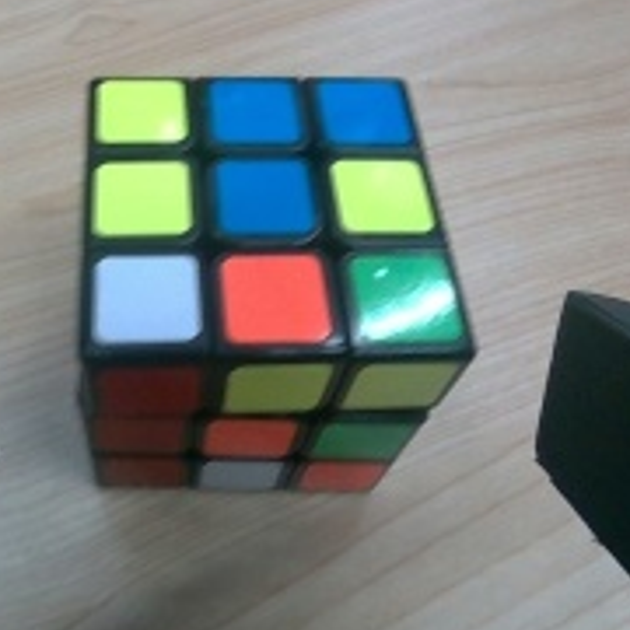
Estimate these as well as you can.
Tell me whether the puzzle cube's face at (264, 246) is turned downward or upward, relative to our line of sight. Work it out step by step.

Normal (right, down, forward): x=0.18, y=-0.49, z=-0.86
Result: Up.

